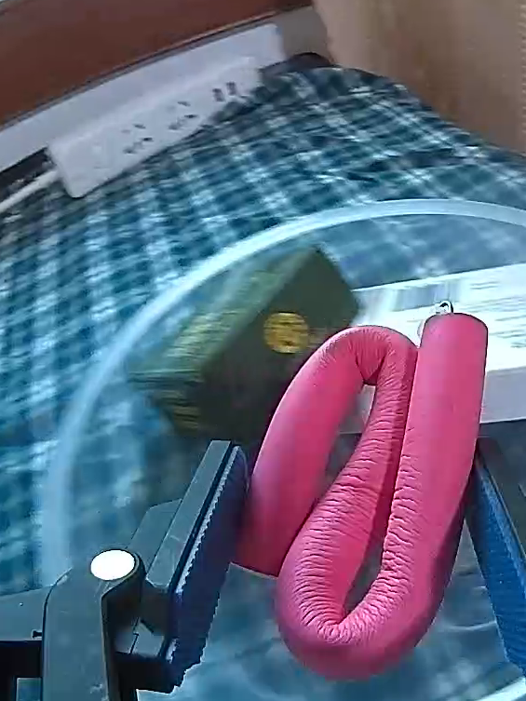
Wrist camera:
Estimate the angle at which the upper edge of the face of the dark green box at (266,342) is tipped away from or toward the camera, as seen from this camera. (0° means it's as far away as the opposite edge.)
Away by 7 deg.
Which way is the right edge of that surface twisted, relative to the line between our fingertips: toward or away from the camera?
Away.
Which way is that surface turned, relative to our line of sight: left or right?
Right.
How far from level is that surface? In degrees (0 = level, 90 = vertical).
58 deg.
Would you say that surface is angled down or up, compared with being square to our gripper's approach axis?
Up.
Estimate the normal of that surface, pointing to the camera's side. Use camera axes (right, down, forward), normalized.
(0.45, -0.09, -0.89)
